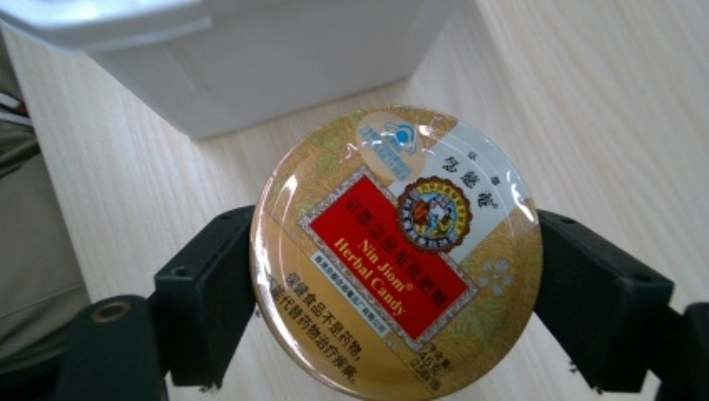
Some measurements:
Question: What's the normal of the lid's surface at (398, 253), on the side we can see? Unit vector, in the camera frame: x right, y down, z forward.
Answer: (0.06, -0.07, -1.00)

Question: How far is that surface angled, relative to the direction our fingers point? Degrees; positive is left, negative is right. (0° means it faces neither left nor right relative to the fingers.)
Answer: -3

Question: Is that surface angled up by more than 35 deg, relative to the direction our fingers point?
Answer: no

